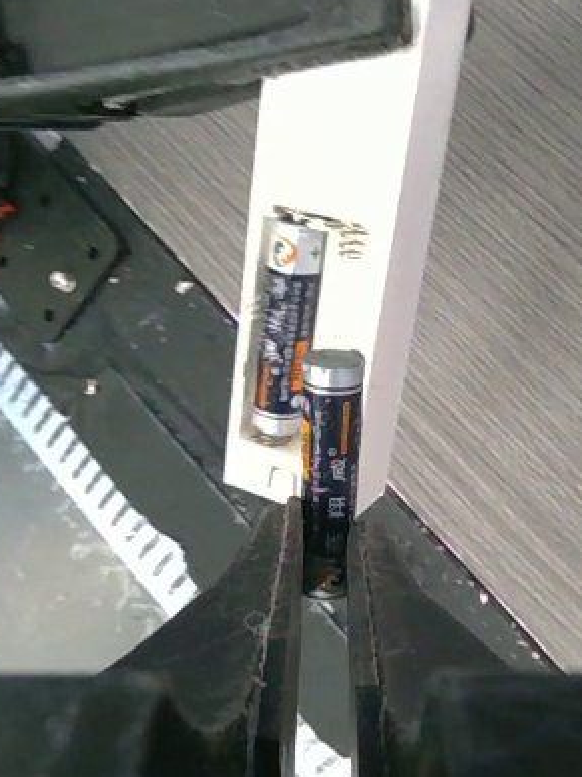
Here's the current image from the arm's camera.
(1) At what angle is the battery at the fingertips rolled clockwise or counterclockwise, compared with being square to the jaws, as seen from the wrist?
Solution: 9 degrees clockwise
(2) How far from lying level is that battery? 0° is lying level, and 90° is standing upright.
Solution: 12 degrees
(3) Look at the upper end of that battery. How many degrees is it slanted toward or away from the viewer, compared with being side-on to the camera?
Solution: 16 degrees toward the viewer
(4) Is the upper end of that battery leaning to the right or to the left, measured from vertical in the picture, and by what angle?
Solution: 7 degrees to the right
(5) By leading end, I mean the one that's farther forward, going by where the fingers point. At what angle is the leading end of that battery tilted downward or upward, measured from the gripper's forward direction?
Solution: 61 degrees upward
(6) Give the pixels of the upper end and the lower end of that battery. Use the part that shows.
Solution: (x=298, y=220) and (x=271, y=442)
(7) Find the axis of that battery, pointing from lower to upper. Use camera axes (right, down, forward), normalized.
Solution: (0.12, -0.94, -0.33)
